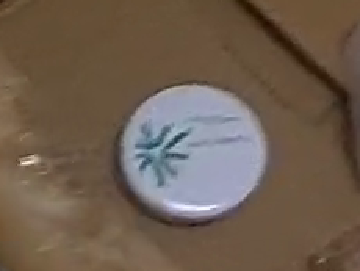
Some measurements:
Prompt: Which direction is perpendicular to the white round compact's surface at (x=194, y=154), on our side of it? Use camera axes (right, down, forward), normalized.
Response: [0.11, -0.32, -0.94]

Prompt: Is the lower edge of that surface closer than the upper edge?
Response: yep

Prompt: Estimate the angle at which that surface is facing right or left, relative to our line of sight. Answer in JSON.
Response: {"direction": "right", "degrees": 8}

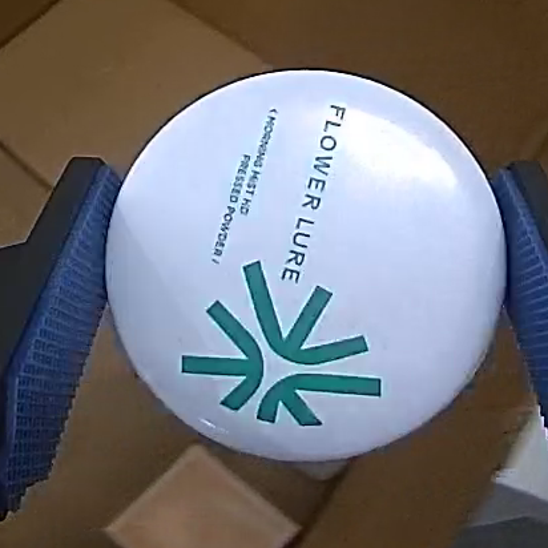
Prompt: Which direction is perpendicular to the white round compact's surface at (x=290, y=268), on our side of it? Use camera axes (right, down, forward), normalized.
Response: [-0.05, -0.04, -1.00]

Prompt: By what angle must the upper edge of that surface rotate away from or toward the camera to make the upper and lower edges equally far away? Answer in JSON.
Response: {"turn": "toward", "degrees": 3}

